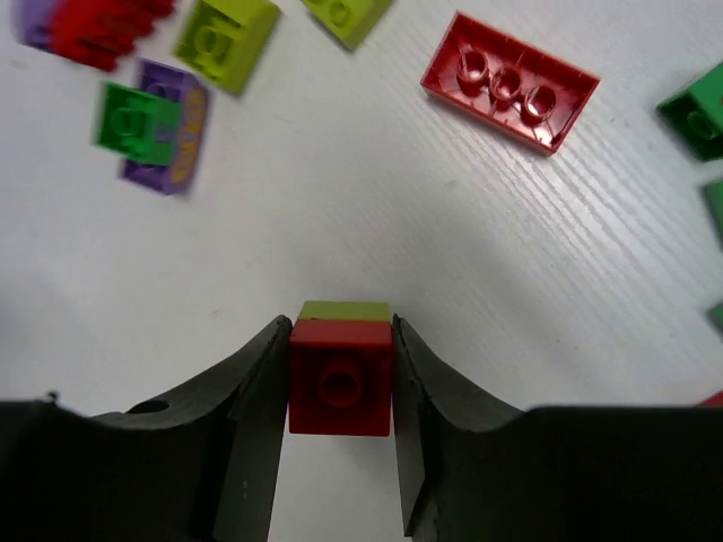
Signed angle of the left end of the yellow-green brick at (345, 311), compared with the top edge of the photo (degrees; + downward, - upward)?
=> -3
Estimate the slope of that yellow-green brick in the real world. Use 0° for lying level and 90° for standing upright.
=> 16 degrees
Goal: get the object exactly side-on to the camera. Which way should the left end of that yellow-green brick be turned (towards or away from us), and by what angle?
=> Turn it 1 degree towards us
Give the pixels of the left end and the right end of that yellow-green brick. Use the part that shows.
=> (299, 309) and (391, 313)
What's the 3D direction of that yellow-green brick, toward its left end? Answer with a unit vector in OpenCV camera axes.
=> [-1.00, -0.05, -0.01]
